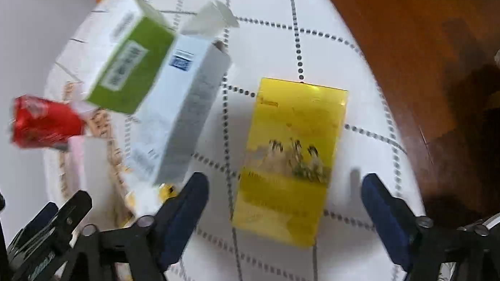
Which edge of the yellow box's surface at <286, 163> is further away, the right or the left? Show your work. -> Normal (right, down, forward): x=-0.35, y=-0.03, z=-0.94
Result: The left edge
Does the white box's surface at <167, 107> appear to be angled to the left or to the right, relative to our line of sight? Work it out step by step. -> Normal (right, down, forward): x=-0.30, y=-0.04, z=-0.95
Result: To the left
